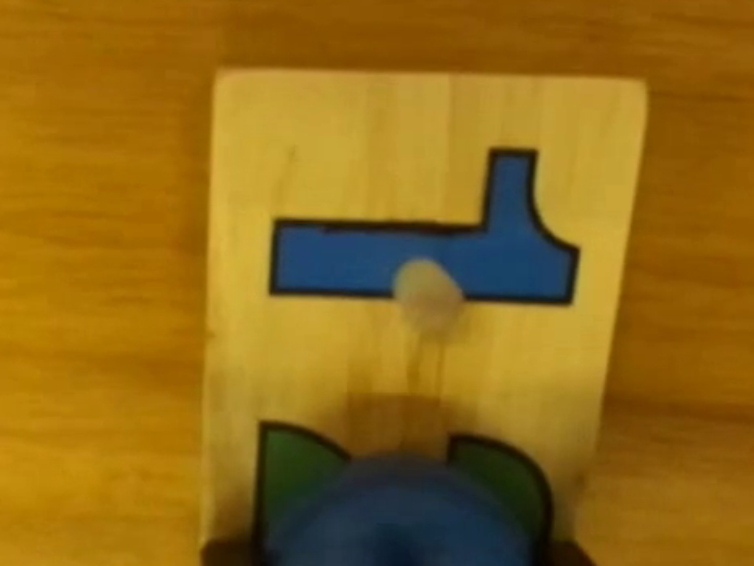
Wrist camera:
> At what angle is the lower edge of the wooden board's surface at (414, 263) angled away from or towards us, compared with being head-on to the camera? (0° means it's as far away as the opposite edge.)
10° away.
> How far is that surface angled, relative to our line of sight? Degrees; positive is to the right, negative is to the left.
10
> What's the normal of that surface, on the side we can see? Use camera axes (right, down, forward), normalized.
x=0.14, y=0.19, z=-0.97
